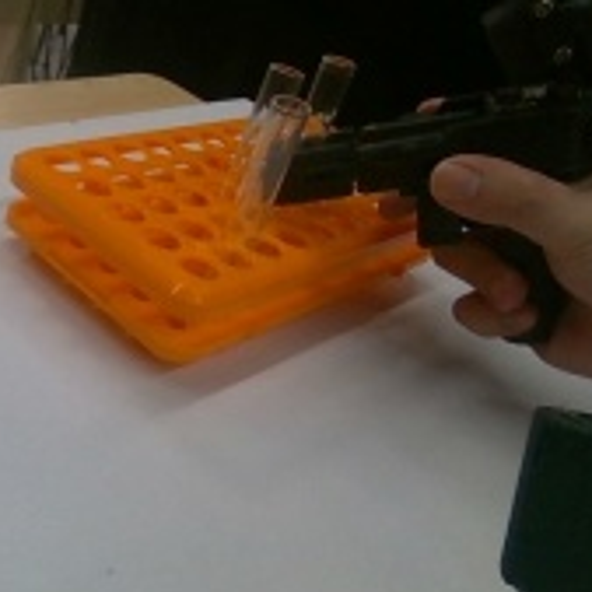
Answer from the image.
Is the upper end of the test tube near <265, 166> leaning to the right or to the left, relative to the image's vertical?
right
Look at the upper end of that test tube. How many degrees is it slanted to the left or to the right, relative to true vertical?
3° left
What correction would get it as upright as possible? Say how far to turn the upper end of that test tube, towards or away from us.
turn it 2° away from us
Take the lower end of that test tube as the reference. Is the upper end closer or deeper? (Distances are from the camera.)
closer
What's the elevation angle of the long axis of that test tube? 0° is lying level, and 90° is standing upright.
86°
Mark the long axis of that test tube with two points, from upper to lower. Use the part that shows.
<291, 94> and <241, 233>
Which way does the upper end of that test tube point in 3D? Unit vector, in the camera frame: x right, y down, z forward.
[0.34, -0.81, -0.48]
